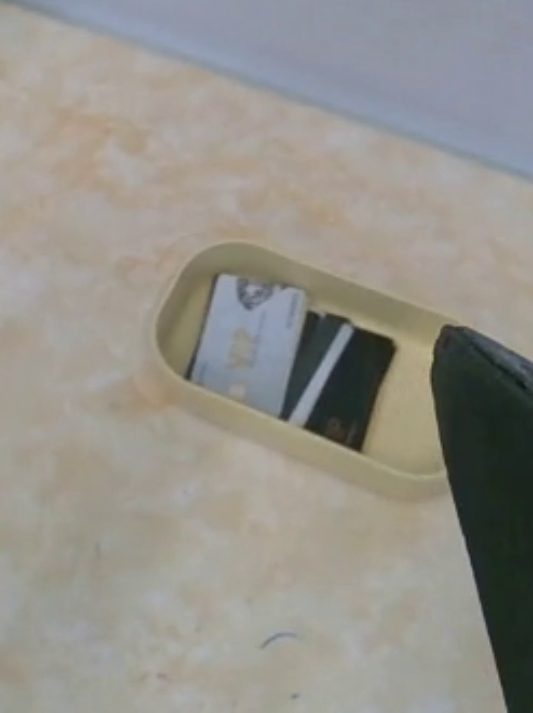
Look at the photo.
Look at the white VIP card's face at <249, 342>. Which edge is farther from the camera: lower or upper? upper
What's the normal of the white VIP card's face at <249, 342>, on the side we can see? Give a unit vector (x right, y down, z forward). (0.05, -0.45, -0.89)
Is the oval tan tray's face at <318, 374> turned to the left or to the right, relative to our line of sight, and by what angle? right by 13 degrees
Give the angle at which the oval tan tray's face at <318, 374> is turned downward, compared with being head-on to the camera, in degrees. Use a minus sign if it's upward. -24
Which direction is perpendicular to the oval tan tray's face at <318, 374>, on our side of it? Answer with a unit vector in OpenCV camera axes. (0.16, -0.42, -0.90)
